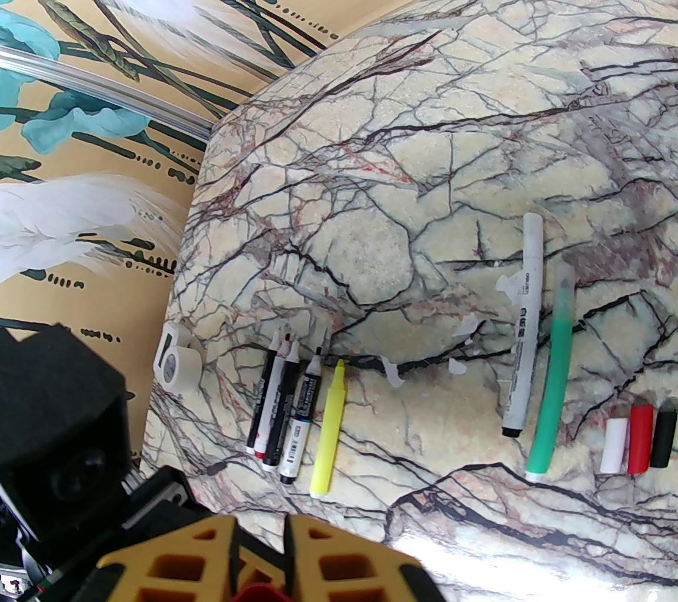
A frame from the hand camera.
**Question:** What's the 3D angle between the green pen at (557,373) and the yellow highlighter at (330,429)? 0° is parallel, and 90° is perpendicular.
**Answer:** 4°.

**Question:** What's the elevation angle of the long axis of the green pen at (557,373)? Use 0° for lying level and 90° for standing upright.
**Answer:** 1°.

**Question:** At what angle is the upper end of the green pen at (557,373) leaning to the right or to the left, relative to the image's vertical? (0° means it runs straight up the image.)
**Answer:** 9° to the right.

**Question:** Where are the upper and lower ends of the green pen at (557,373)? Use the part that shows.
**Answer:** (565,262) and (532,481)

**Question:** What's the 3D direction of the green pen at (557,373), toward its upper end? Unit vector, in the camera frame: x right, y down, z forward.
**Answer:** [0.19, -0.97, 0.17]

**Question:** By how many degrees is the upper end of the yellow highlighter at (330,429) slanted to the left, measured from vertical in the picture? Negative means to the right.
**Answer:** -11

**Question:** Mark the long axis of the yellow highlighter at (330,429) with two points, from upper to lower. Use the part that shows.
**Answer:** (342,360) and (316,497)

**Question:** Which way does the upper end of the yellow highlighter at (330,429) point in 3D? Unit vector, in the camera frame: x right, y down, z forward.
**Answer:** [0.14, -0.97, 0.22]

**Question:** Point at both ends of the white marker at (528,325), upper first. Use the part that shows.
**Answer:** (532,213) and (509,437)

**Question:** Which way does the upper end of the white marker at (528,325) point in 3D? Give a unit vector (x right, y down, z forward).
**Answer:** [0.18, -0.97, 0.16]

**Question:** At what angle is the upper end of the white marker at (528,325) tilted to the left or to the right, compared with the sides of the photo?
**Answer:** 6° to the right.

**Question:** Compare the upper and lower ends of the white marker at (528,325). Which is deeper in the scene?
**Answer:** The upper end.

